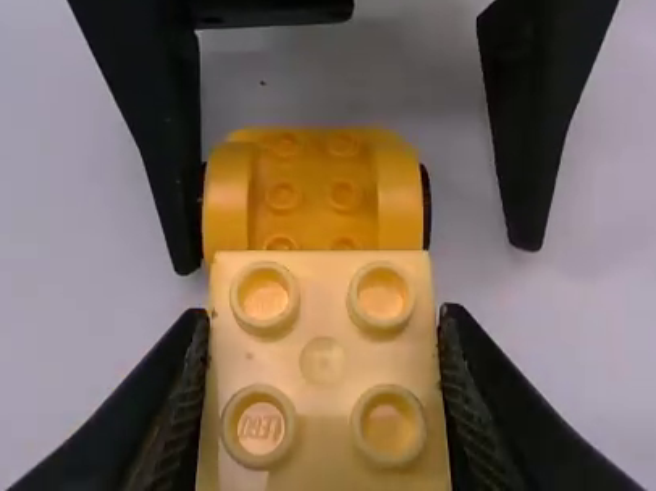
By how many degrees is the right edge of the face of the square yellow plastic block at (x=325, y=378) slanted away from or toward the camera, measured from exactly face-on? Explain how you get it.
Normal (right, down, forward): [-0.02, -0.29, -0.96]
Result: Toward by 1°

